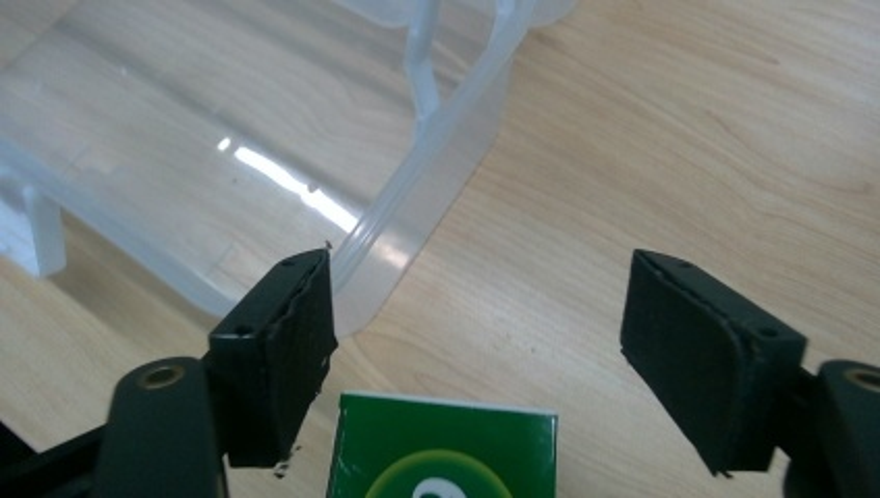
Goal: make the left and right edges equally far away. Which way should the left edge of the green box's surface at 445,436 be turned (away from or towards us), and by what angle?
turn it 1 degree towards us
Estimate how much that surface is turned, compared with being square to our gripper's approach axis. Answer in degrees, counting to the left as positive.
2
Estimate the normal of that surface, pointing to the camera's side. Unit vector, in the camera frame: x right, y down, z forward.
(-0.02, -0.25, -0.97)
